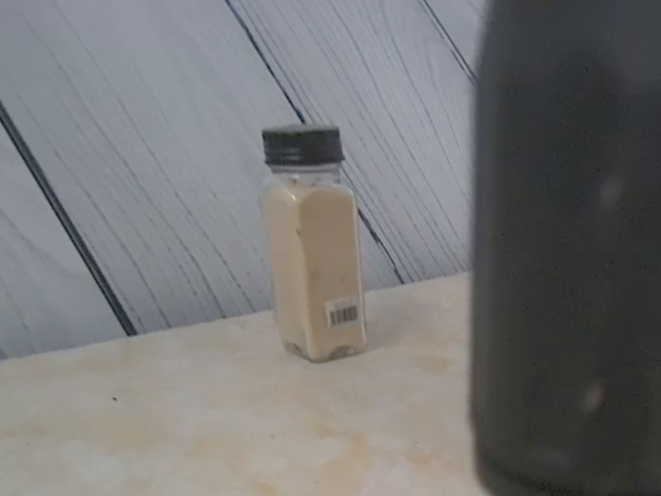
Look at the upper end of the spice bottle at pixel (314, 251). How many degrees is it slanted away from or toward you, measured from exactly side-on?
Toward by 7°

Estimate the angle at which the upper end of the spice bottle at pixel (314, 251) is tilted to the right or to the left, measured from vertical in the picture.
Left by 7°

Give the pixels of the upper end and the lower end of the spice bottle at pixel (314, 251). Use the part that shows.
(299, 125) and (326, 360)

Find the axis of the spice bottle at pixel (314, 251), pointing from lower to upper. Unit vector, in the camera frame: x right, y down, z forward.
(-0.07, -0.99, -0.12)

